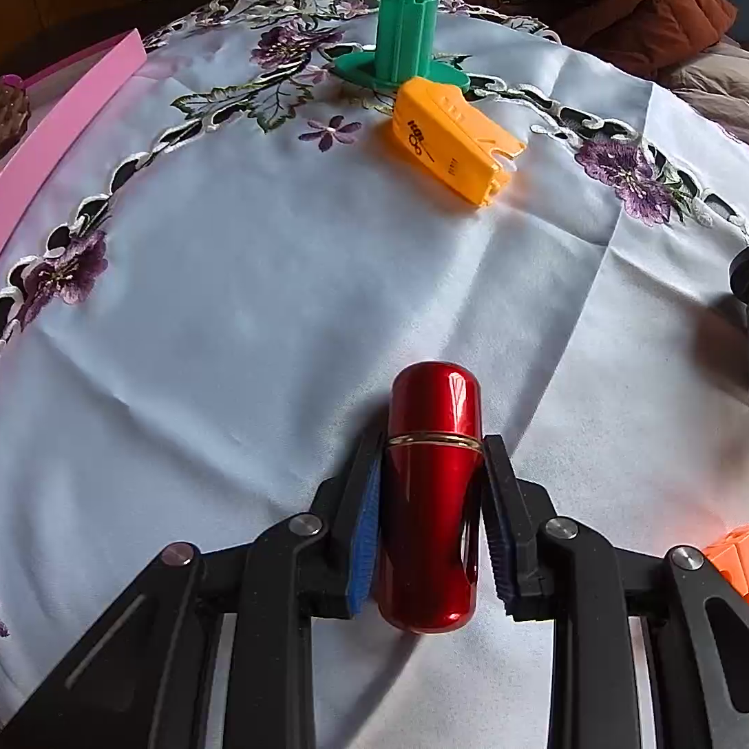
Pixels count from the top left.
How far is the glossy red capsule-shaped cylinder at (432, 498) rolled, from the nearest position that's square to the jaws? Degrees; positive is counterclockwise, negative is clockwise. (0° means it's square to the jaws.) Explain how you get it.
Ends: upper (438, 361); lower (425, 633)
Axis, lower to upper (right, down, forward): (0.09, -0.96, 0.28)
Fingers: (0.12, -0.34, 0.93)
Result: -3
